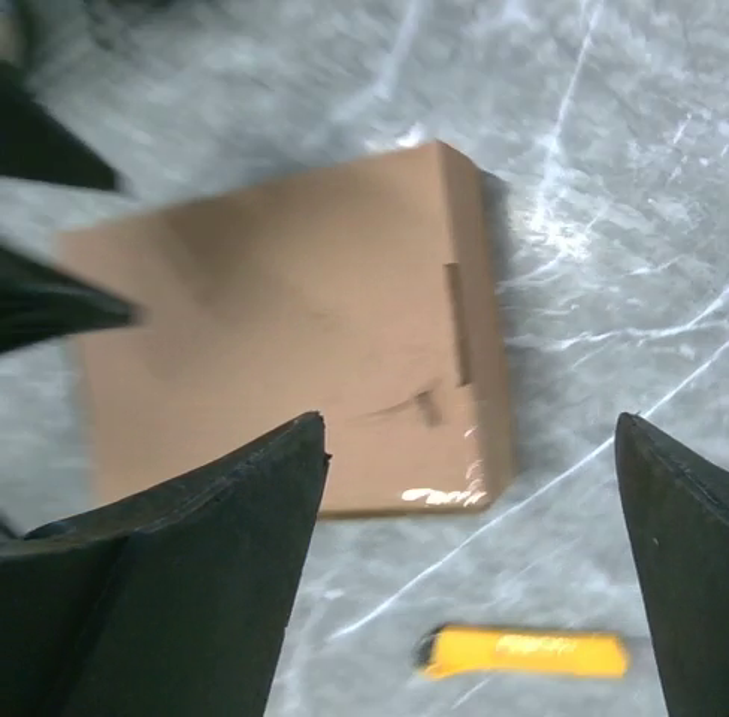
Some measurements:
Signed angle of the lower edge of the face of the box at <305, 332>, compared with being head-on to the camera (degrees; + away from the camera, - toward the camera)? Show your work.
Normal (right, down, forward): x=-0.51, y=0.08, z=-0.85
Result: 3
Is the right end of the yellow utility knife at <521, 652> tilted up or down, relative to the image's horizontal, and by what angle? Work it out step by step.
Ends: right <628, 656>; left <416, 646>
Result: 3 deg down
